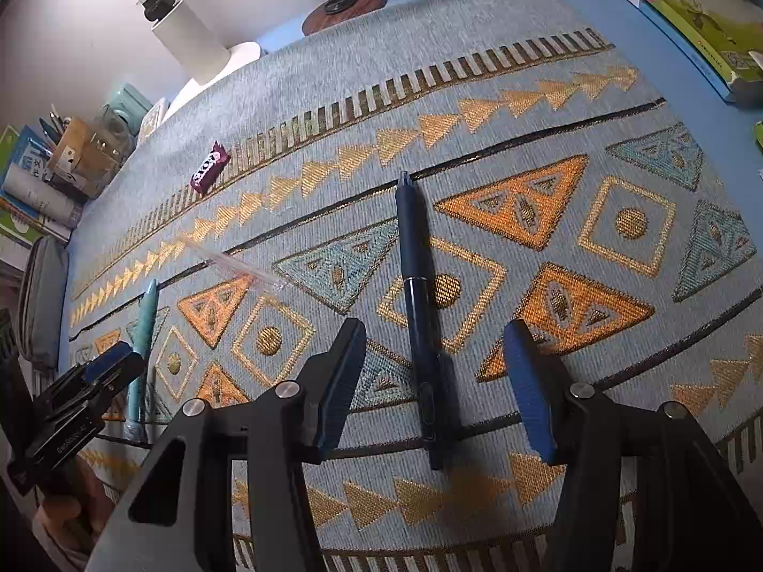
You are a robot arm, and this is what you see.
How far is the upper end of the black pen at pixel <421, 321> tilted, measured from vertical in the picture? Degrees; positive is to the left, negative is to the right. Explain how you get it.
Ends: upper <408, 171>; lower <437, 469>
Result: 5
